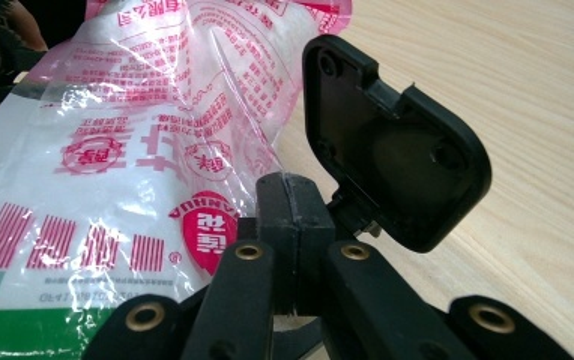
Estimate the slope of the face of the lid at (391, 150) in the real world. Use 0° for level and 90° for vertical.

89°.

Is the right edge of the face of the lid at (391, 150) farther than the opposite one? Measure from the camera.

No.

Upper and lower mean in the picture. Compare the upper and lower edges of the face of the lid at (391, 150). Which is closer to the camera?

The upper edge.

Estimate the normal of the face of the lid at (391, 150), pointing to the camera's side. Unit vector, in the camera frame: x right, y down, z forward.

[-0.81, 0.55, -0.22]

